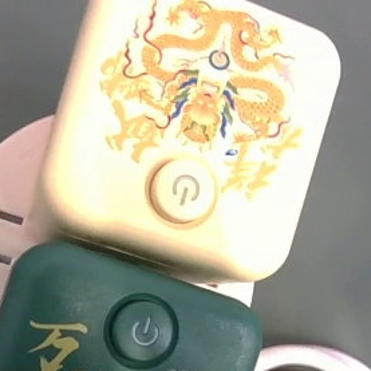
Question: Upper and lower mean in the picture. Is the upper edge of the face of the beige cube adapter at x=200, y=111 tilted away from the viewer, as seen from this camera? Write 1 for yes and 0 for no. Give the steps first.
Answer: Normal (right, down, forward): x=0.37, y=-0.19, z=-0.91
Result: 1

